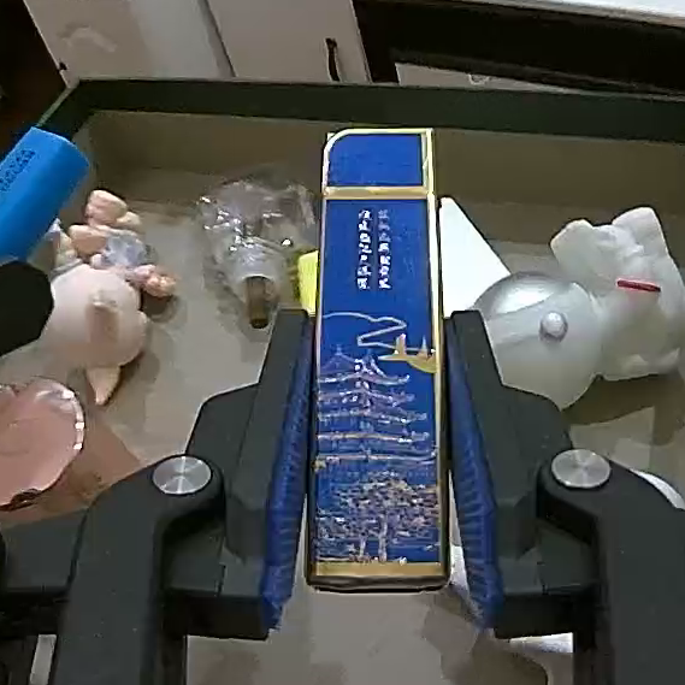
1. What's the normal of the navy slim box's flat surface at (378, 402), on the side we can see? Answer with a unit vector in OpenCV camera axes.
x=-0.05, y=-0.42, z=-0.90
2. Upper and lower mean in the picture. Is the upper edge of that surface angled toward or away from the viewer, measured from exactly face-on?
Away from the viewer.
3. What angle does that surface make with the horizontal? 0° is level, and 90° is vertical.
13 deg.
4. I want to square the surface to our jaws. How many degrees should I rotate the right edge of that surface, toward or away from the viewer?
Turn it 1 deg away from the viewer.
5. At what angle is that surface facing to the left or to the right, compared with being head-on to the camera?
0 deg.
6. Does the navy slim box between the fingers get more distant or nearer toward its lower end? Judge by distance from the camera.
Nearer.
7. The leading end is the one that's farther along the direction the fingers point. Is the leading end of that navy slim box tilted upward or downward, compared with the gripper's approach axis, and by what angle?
36 deg upward.
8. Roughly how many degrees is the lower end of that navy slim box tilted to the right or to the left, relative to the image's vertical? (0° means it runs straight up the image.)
1 deg to the left.
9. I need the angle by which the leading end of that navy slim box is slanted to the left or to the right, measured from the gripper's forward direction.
1 deg to the right.
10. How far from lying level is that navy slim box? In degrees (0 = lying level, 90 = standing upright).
9 deg.
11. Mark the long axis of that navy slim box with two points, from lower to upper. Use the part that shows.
(373, 591) and (382, 130)
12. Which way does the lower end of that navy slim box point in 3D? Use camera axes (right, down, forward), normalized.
x=-0.04, y=0.91, z=-0.41
